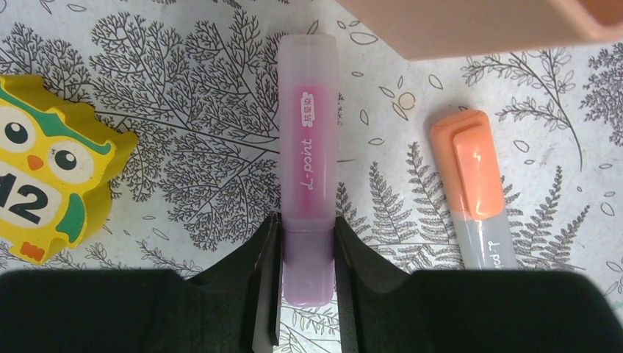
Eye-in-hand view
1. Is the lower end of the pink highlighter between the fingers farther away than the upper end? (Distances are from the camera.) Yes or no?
yes
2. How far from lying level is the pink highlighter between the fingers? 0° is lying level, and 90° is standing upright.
3°
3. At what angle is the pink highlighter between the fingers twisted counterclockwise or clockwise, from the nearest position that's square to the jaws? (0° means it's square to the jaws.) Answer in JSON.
{"direction": "none", "degrees": 0}
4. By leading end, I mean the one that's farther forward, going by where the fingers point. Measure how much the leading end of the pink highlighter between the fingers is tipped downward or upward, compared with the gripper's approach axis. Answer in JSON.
{"direction": "up", "degrees": 56}
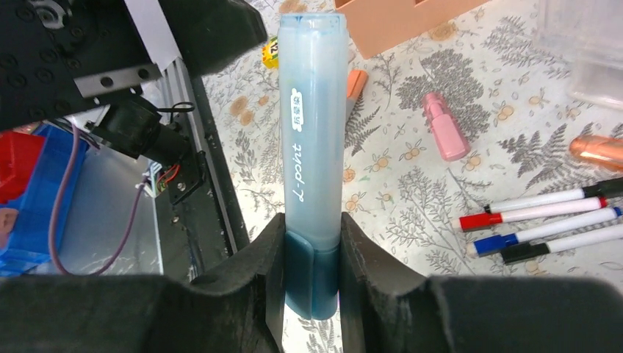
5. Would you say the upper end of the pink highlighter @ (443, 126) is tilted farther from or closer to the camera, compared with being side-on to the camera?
farther
